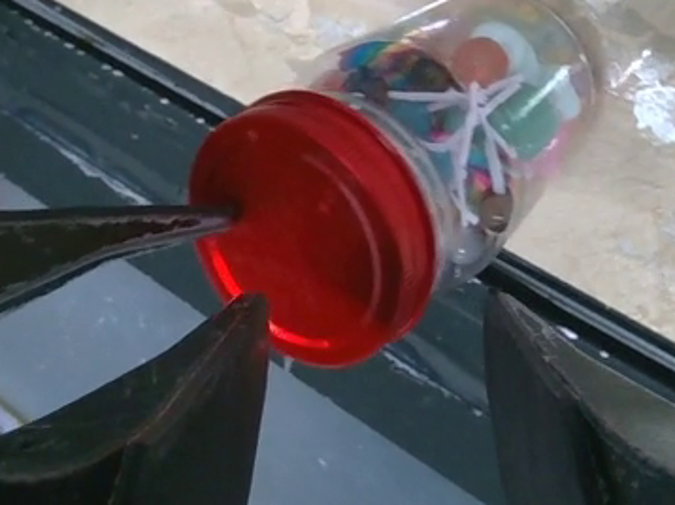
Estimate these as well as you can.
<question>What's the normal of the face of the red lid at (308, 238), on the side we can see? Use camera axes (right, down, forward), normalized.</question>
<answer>(-0.54, 0.41, -0.73)</answer>
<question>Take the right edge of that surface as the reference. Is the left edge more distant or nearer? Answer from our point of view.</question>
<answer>more distant</answer>
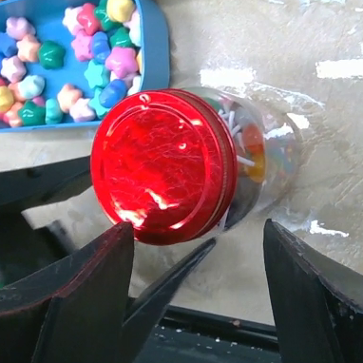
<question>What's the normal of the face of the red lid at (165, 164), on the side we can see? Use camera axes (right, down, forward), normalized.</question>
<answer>(-0.46, 0.14, -0.88)</answer>
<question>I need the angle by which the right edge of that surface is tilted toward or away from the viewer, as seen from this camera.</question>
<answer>30° toward</answer>
